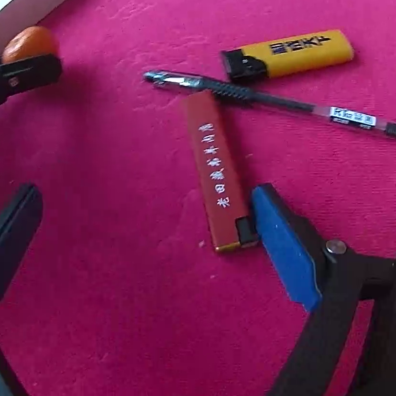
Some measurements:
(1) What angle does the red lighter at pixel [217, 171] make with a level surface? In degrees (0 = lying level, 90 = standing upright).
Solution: 1 deg.
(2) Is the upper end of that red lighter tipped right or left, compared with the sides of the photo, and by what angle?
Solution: Left by 14 deg.
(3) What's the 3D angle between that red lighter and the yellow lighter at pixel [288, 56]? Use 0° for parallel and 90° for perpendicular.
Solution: 87 deg.
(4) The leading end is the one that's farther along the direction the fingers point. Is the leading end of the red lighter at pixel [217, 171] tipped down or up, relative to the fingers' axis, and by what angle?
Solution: Up by 36 deg.
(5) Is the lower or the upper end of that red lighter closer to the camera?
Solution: Lower.
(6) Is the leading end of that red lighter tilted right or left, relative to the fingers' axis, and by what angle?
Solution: Left by 8 deg.
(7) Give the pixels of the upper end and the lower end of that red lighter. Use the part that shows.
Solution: [196, 93] and [236, 249]
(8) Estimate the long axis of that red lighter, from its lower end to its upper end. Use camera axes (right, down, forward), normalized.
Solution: [-0.20, -0.92, 0.33]
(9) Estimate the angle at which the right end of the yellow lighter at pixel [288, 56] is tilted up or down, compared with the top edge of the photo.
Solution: Up by 12 deg.
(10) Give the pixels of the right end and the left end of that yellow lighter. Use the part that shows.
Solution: [351, 43] and [224, 69]
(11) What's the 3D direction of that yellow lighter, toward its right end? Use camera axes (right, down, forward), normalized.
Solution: [0.98, -0.18, -0.05]
